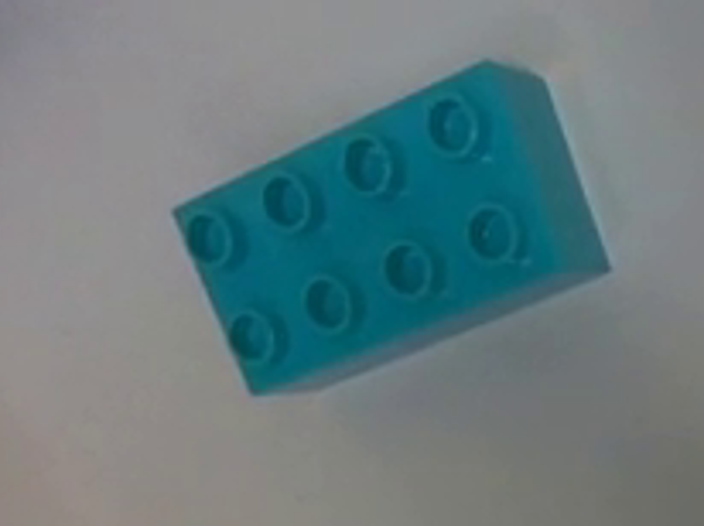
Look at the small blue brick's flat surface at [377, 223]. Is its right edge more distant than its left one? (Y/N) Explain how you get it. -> Normal (right, down, forward): (-0.55, -0.05, -0.84)
Result: N
